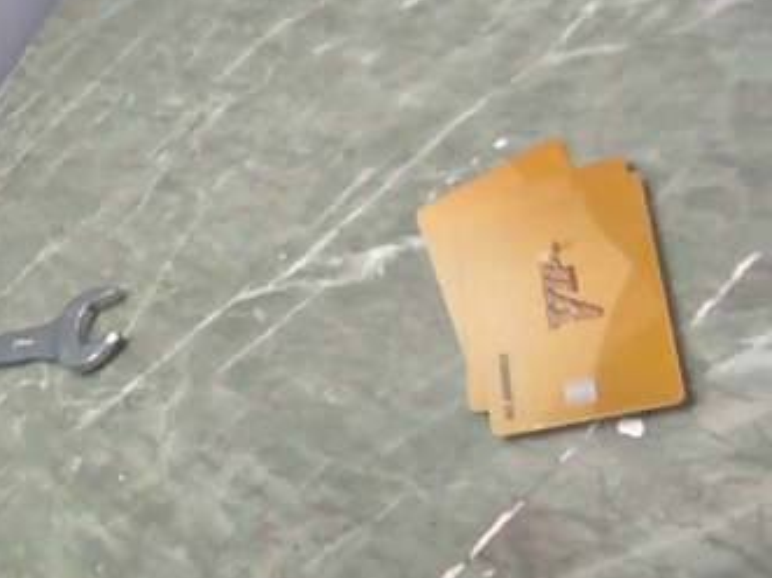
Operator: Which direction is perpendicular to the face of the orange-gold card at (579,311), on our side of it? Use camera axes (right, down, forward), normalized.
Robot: (-0.54, -0.42, -0.72)
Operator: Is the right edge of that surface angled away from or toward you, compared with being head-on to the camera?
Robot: toward
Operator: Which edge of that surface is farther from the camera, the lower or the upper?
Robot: upper
